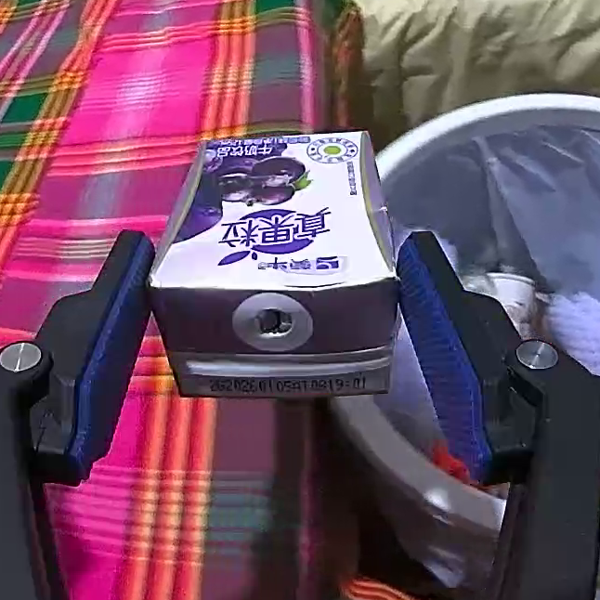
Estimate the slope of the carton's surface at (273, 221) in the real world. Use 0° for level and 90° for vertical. 16°
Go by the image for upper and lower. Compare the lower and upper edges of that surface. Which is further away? upper
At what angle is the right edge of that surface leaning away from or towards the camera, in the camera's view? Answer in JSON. {"direction": "towards", "degrees": 5}
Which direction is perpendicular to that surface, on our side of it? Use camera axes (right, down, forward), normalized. [-0.03, -0.74, -0.67]
